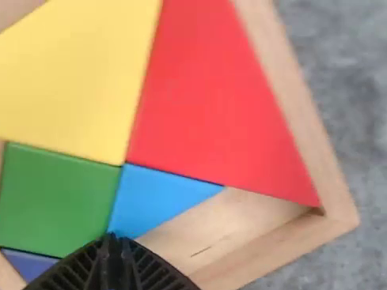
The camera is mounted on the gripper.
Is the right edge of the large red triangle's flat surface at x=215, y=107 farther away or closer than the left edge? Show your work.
Normal (right, down, forward): [0.19, 0.20, -0.96]
Result: farther away
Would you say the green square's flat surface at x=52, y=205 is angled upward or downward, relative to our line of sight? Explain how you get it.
Normal (right, down, forward): [0.21, 0.23, -0.95]
Result: down
